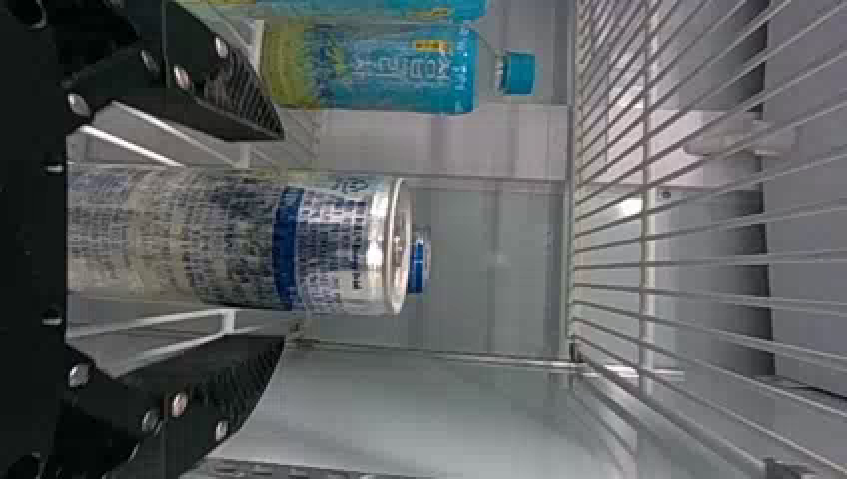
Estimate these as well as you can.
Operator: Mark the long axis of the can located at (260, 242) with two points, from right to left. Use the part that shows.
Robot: (410, 250) and (66, 232)
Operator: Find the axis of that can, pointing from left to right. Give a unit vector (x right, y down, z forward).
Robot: (1.00, 0.05, -0.07)
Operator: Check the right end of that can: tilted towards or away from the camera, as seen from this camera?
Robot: Towards.
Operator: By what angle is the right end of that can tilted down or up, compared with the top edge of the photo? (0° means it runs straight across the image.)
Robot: Down by 3 degrees.
